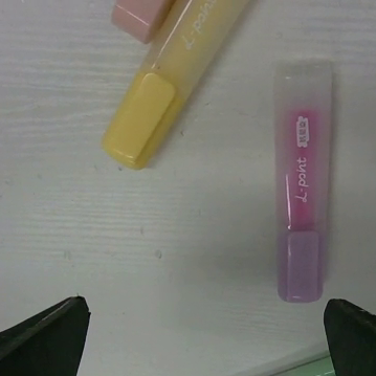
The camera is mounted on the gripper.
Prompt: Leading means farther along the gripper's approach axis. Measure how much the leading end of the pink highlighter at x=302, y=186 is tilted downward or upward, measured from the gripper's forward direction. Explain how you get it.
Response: Ends: upper x=304, y=62; lower x=300, y=302
Axis, lower to upper (right, down, forward): (-0.09, -0.97, -0.25)
Fingers: (0.03, -0.65, 0.76)
Result: 64° upward

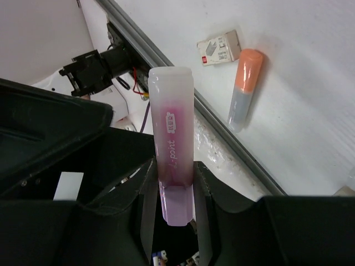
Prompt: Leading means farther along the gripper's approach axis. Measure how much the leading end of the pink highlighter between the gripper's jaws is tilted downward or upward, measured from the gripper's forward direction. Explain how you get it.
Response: Ends: upper x=173, y=66; lower x=177, y=226
Axis, lower to upper (right, down, forward): (-0.02, -0.87, -0.49)
Fingers: (0.00, -0.76, 0.65)
Result: 70° upward

